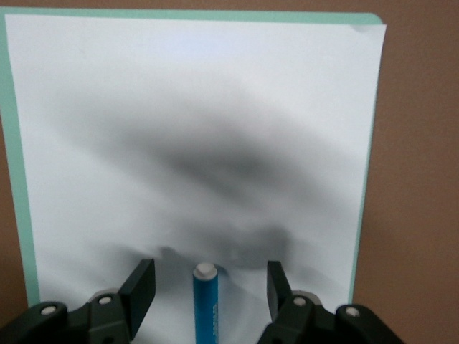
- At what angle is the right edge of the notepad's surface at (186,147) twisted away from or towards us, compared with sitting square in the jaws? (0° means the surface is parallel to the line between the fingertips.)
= 1 deg towards.
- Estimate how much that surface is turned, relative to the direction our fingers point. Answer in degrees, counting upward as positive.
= -4
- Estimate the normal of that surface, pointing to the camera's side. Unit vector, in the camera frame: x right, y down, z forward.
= (-0.02, 0.19, -0.98)
